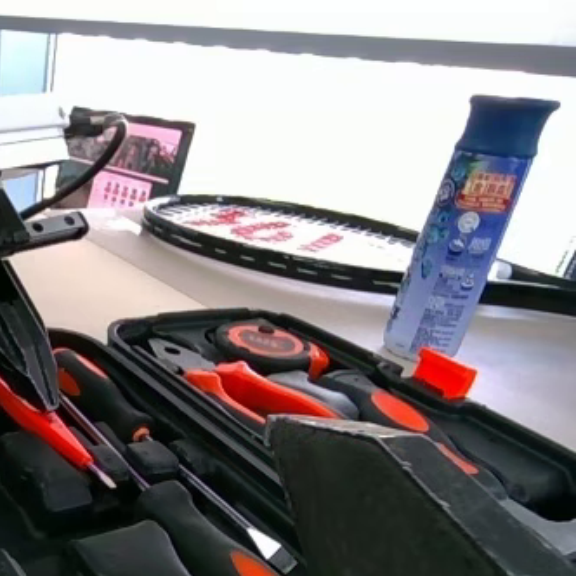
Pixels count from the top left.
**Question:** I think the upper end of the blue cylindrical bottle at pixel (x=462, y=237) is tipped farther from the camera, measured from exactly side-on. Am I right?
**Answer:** No.

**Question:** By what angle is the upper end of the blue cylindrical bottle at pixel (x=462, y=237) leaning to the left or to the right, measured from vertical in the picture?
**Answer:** 22° right.

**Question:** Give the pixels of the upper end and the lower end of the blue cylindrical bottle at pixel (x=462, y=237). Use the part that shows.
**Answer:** (x=519, y=97) and (x=413, y=358)

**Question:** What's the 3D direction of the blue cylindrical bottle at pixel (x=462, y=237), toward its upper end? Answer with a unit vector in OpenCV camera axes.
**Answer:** [0.23, -0.94, -0.26]

